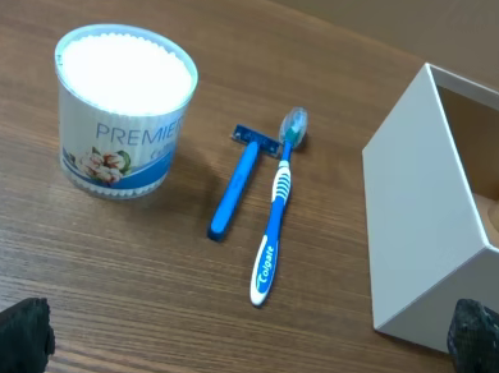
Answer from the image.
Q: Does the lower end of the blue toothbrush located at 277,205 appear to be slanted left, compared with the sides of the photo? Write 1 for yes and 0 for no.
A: 1
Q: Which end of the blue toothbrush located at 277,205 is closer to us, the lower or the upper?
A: The lower end
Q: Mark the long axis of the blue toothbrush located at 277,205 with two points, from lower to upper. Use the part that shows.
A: 258,306 and 296,106
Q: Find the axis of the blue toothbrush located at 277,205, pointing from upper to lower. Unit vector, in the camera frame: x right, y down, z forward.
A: x=-0.19, y=0.70, z=-0.69
